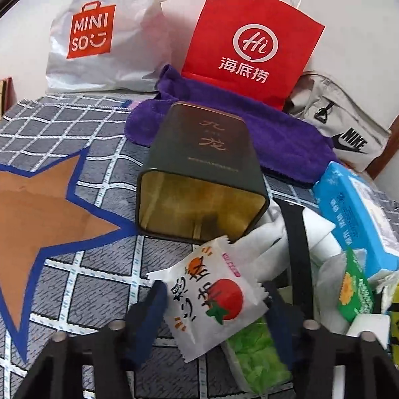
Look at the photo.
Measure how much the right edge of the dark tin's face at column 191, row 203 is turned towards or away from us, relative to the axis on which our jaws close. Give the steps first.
Normal (right, down, forward): x=-0.04, y=0.71, z=-0.71
Line between the fingertips: x=1.00, y=0.00, z=-0.06
Result: 0 degrees.
